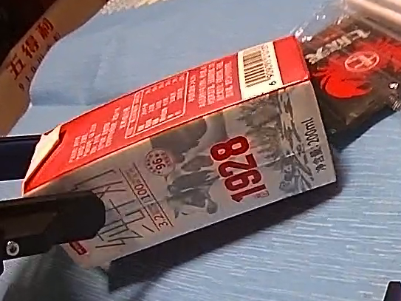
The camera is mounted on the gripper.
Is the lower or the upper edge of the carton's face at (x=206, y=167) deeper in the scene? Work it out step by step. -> Normal (right, down, forward): (-0.03, 0.54, -0.84)
Result: lower
